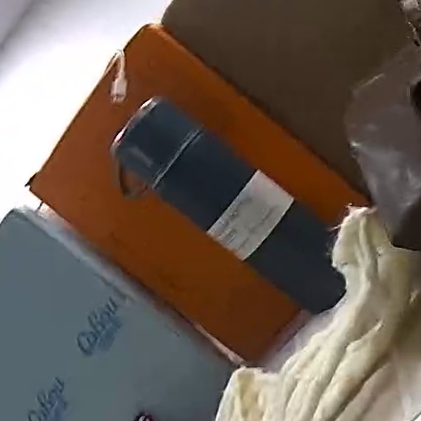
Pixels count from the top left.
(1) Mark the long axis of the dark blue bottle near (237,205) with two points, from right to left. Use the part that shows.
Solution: (344,293) and (131,118)
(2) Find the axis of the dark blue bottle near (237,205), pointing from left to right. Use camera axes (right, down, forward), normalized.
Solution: [0.77, 0.63, 0.04]
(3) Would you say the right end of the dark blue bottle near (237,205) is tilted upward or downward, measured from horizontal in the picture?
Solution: Downward.
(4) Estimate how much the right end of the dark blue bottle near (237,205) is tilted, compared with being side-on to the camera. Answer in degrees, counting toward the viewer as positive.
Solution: -4
